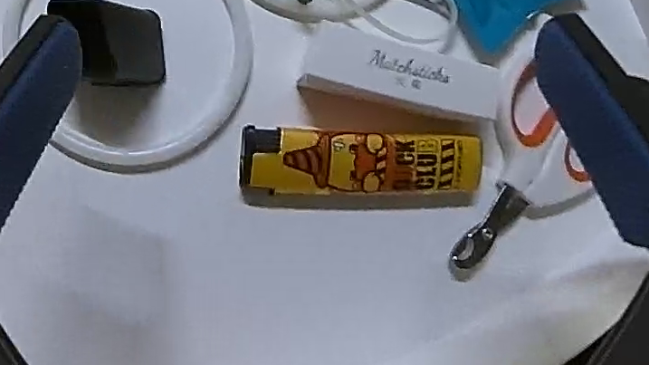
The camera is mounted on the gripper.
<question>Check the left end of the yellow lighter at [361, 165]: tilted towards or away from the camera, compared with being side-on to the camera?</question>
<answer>Towards.</answer>
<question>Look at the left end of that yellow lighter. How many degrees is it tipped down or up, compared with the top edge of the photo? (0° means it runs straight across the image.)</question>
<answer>2° up.</answer>
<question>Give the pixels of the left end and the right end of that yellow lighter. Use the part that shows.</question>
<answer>[240, 156] and [481, 165]</answer>
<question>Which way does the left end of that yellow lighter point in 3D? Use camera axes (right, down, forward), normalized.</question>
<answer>(-0.97, -0.06, -0.24)</answer>
